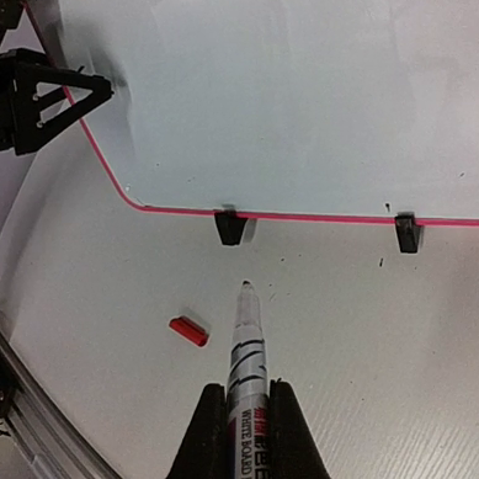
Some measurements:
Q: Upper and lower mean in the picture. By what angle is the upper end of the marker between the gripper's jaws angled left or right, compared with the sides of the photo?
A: 1 degree right.
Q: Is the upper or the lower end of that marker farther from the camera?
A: The upper end.
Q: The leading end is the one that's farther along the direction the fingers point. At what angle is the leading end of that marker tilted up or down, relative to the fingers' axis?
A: 13 degrees down.
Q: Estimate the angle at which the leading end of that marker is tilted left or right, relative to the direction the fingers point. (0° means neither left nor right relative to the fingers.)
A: 0 degrees.
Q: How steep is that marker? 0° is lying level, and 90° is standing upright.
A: 41 degrees.
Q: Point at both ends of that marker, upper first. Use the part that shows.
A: (248, 282) and (246, 478)
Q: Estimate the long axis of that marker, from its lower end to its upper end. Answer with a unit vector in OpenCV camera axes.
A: [0.03, -0.35, 0.94]
